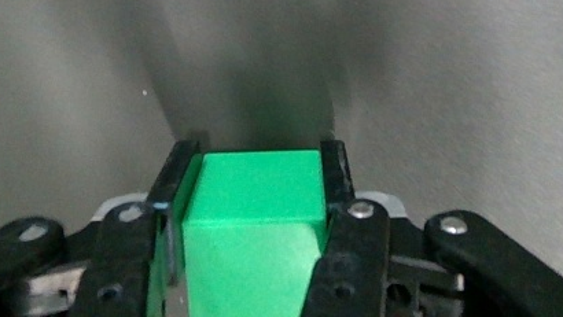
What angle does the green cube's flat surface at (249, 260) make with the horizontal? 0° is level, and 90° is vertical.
8 degrees.
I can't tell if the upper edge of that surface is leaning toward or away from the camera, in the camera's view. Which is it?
Toward the camera.
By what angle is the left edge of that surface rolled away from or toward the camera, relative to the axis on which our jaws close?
Away from the camera by 2 degrees.
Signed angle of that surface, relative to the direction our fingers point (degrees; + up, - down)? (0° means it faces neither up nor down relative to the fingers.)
0
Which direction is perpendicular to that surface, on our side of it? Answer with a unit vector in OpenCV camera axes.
x=-0.05, y=0.39, z=-0.92
